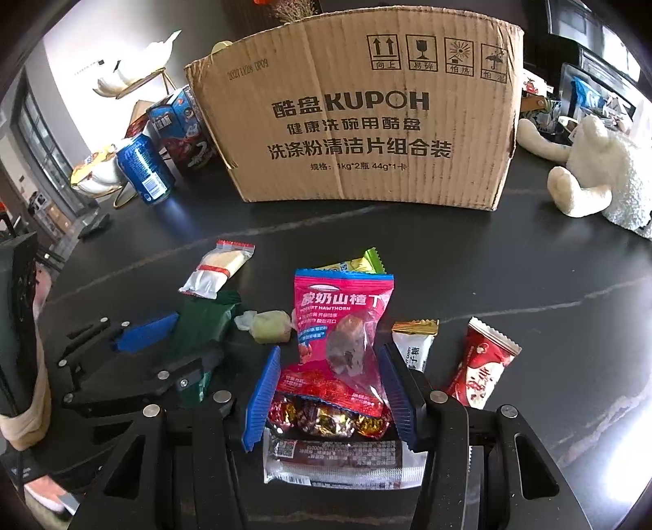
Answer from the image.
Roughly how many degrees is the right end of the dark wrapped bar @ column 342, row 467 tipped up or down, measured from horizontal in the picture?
3° down
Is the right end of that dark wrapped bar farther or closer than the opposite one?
closer
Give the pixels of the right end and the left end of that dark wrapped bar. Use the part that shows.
column 426, row 465 and column 259, row 456
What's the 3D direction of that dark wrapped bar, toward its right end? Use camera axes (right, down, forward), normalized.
x=0.97, y=-0.09, z=-0.22
